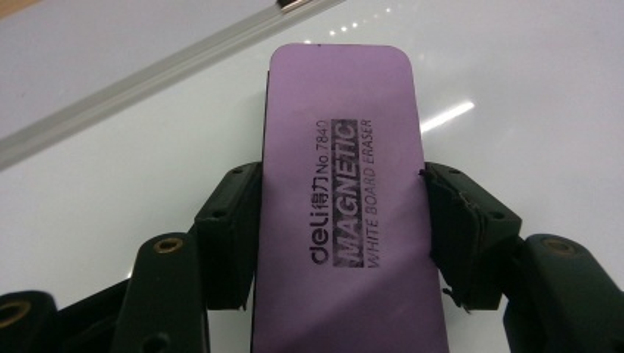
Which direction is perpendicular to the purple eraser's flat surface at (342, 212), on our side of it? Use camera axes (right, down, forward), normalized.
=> (0.03, -0.37, -0.93)
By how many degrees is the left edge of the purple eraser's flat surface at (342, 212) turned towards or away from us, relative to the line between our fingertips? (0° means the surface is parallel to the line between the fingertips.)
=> Towards by 2°
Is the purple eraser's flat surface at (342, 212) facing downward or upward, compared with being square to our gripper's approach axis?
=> Up
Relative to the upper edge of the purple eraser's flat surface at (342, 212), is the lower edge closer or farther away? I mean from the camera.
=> Closer
